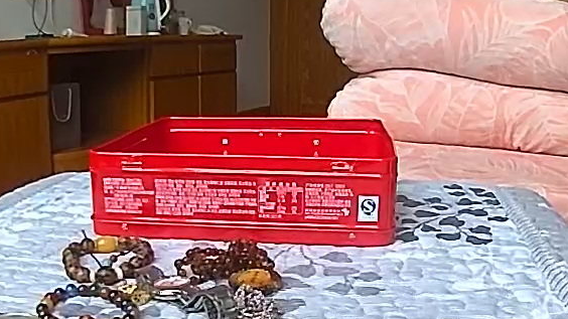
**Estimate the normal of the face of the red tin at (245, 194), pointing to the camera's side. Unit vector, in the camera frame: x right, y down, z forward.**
[-0.10, 0.18, -0.98]

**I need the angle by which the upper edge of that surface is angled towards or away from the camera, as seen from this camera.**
14 degrees towards

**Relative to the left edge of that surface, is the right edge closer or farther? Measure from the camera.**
closer

